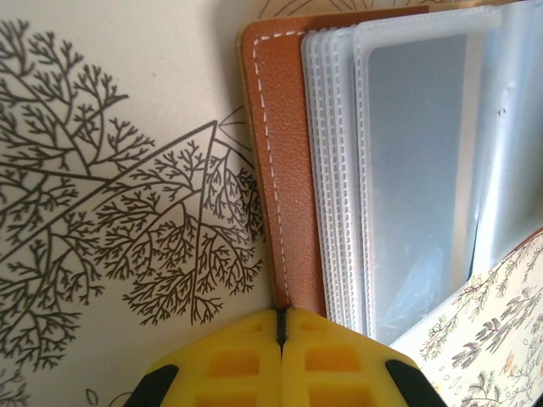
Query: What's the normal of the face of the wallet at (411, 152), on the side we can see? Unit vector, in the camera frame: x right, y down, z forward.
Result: (0.56, 0.24, -0.79)
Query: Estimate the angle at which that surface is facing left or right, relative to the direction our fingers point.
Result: 35 deg right
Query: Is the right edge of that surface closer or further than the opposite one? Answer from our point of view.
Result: further
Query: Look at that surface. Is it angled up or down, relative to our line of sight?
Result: down
